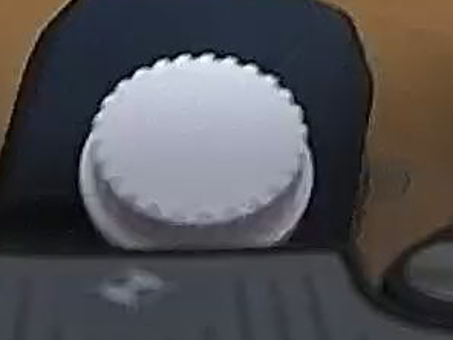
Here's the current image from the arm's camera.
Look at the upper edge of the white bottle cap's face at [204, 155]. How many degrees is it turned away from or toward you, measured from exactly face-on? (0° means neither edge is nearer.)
27° away
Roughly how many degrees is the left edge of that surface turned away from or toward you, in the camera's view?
0°
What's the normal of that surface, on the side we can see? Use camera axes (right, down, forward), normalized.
x=0.01, y=-0.45, z=-0.89
